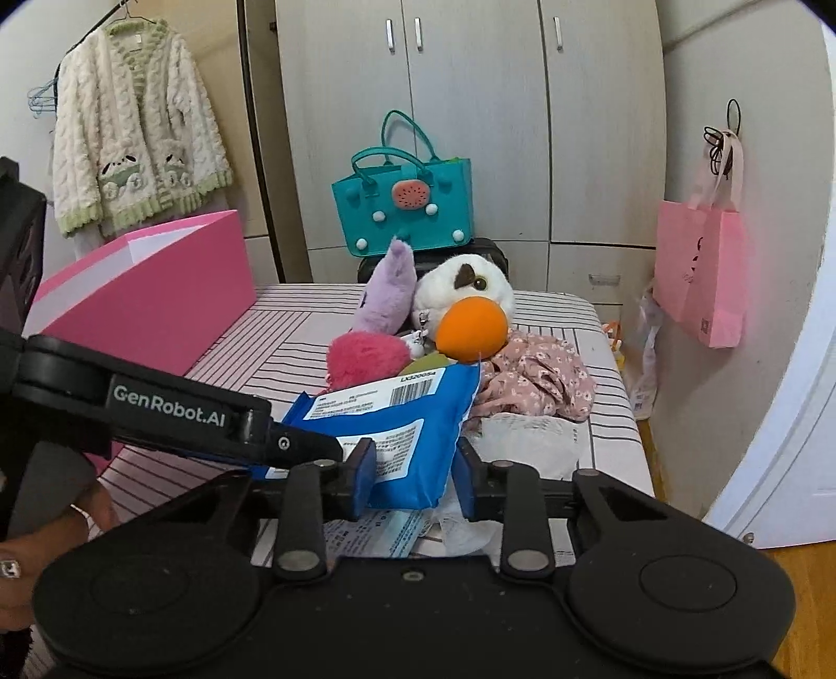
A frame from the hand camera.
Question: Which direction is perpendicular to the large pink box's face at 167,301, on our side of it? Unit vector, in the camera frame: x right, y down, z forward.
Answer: (0.99, 0.03, -0.14)

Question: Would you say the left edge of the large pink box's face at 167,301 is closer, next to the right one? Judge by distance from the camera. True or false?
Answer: True.

